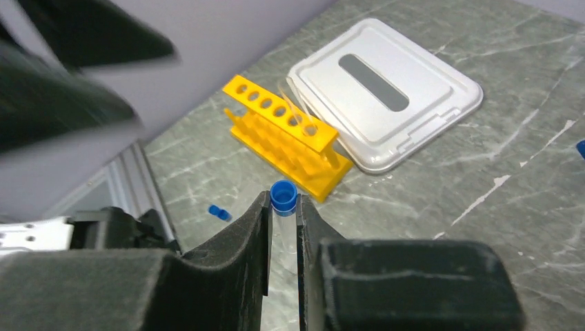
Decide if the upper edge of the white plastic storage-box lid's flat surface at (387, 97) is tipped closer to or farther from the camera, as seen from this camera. Farther from the camera.
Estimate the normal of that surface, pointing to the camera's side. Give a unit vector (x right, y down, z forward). [-0.33, -0.48, -0.81]
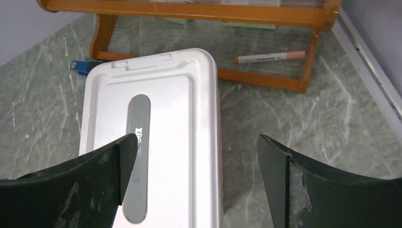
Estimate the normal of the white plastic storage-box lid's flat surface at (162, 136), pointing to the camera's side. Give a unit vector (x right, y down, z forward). [-0.32, -0.16, -0.93]
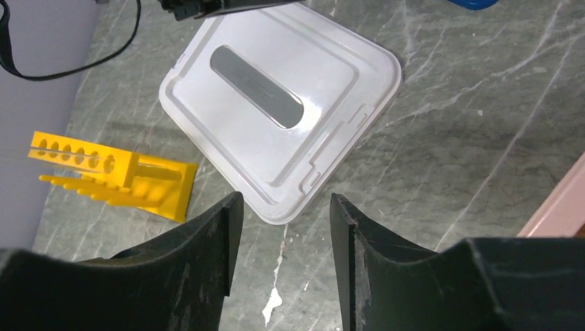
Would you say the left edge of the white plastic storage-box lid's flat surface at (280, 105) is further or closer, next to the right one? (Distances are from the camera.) Further.
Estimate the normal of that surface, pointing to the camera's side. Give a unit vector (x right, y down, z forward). [-0.44, -0.16, -0.89]
